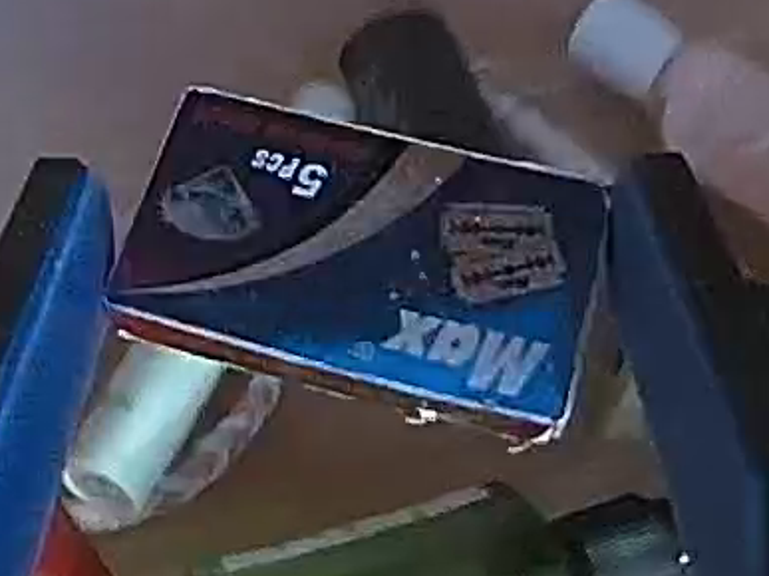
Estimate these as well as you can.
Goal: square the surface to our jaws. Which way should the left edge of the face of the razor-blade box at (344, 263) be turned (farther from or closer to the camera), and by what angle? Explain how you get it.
Normal (right, down, forward): x=0.00, y=-0.32, z=-0.95
Line between the fingertips: x=1.00, y=0.00, z=0.03
Result: turn it 1° closer to the camera
